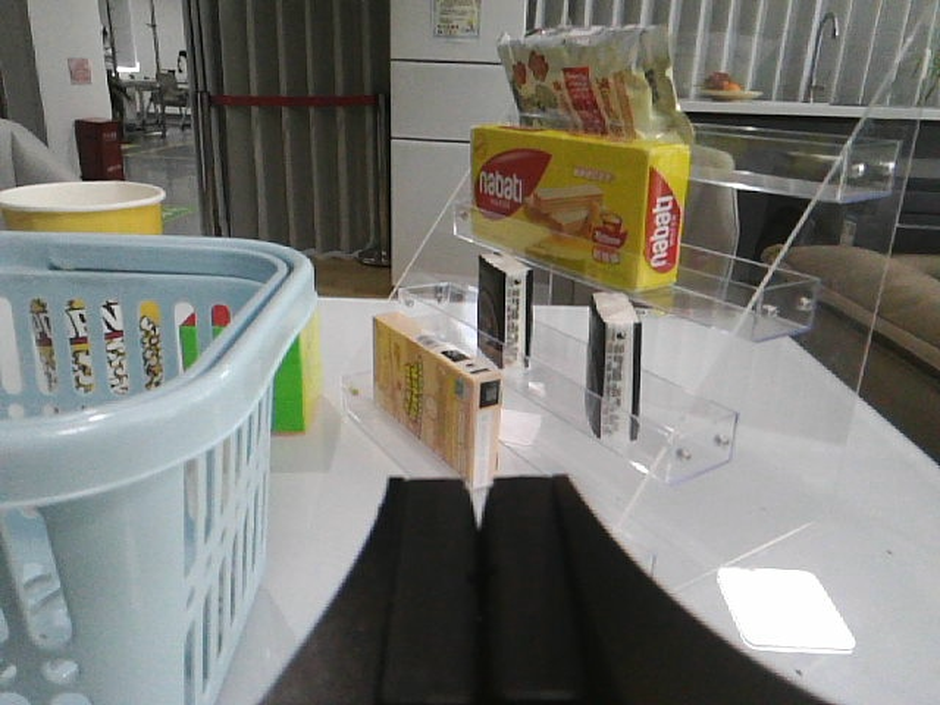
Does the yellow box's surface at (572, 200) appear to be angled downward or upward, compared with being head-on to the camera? Downward.
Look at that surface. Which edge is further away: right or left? The left edge.
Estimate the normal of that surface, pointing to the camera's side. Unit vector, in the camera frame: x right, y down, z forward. x=-0.82, y=0.22, z=-0.53
